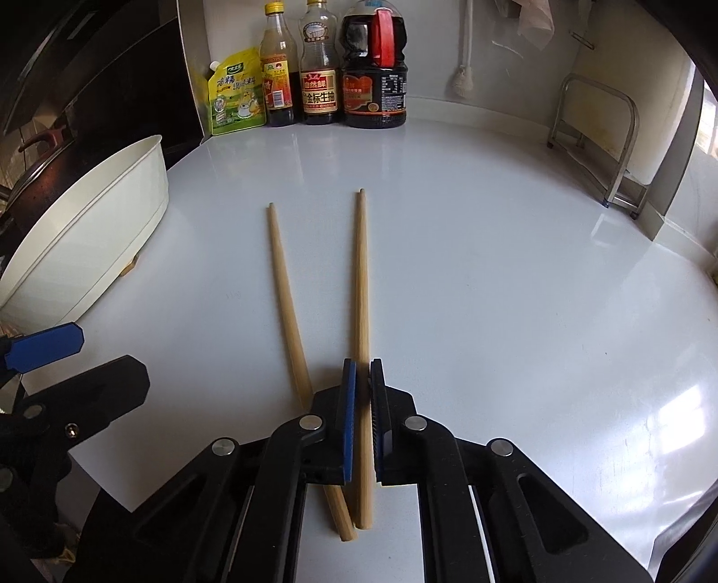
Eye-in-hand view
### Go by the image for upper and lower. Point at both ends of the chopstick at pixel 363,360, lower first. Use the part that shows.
365,528 and 359,189

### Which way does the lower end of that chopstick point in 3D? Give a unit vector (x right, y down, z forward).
(0.01, 0.78, -0.63)

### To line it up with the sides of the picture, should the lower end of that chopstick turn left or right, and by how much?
turn it left by 1 degree

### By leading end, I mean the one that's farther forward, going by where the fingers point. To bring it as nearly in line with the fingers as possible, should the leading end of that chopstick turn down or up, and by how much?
turn it down by 39 degrees

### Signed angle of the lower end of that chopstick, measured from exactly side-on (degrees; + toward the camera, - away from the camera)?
38

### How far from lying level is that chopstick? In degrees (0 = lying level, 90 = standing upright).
1 degree

